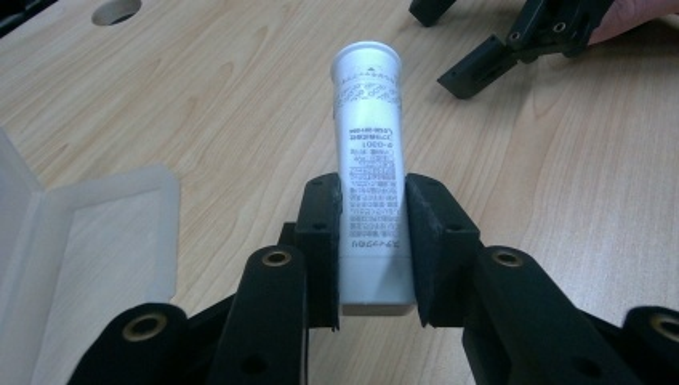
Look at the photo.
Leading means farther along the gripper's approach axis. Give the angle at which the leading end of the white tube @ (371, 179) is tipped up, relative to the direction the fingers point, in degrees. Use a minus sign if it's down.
50
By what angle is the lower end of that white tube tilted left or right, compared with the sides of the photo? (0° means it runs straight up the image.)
right by 5°
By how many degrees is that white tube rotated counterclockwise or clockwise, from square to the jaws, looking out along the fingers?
counterclockwise by 3°
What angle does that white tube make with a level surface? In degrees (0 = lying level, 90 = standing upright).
9°
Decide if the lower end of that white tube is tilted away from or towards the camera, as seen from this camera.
towards the camera
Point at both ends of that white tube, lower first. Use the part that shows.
(381, 314) and (360, 42)
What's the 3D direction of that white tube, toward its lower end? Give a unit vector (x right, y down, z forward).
x=0.04, y=0.92, z=-0.39
